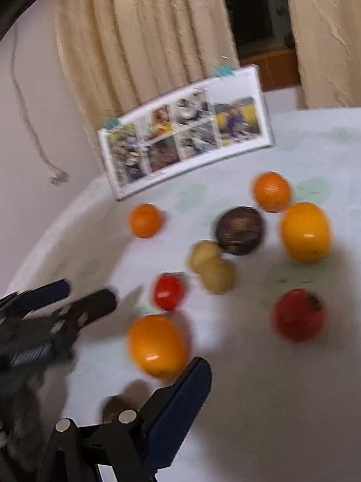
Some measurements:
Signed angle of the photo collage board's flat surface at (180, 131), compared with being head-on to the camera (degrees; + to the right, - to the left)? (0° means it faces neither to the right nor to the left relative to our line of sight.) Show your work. Normal (right, down, forward): (-0.29, 0.35, -0.89)
Result: -18
